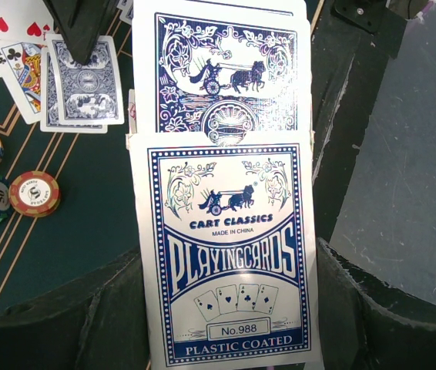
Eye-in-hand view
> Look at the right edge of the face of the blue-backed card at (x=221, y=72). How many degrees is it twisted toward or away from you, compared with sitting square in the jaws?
Away from me by 15 degrees
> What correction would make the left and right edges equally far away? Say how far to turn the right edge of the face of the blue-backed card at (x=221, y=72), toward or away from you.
Turn it toward me by 11 degrees
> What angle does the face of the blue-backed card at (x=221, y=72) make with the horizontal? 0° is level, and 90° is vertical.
4 degrees
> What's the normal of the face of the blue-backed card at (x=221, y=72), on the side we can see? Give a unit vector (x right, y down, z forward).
[0.17, -0.03, -0.99]
